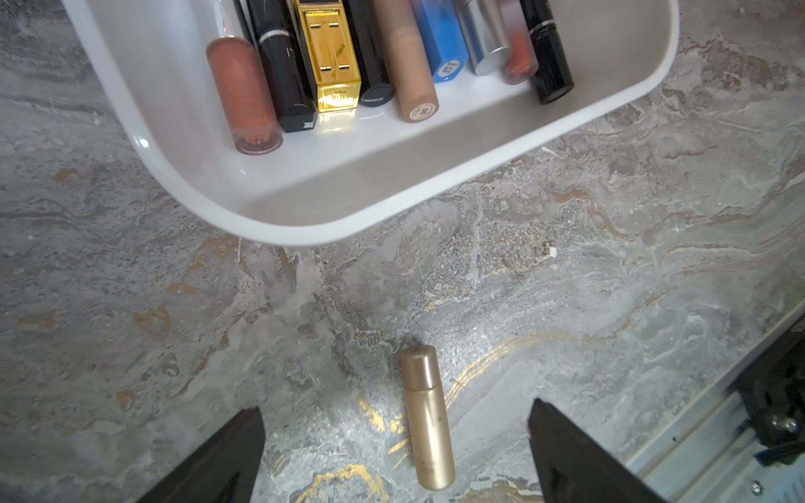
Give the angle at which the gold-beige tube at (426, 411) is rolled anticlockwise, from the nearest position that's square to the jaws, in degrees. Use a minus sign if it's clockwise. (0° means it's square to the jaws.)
10
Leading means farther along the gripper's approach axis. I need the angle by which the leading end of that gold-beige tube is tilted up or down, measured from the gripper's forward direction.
62° up
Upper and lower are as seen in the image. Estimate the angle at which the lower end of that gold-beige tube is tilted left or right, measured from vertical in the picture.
8° right
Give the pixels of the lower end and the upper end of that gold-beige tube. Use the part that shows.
(437, 490) and (417, 346)
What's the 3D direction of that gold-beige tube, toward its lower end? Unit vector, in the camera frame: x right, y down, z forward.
x=0.15, y=0.99, z=-0.04
